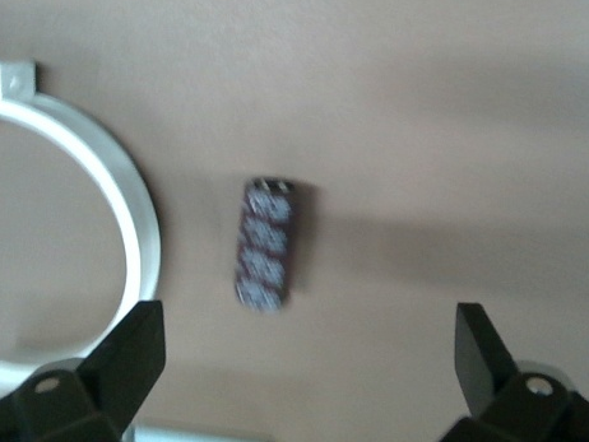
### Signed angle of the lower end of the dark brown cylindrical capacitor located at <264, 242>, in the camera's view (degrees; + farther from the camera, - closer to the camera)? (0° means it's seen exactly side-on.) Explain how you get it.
Ends: lower <258, 310>; upper <270, 178>
Axis, upper to lower (right, down, forward): [-0.09, 0.94, 0.34]
Result: 23

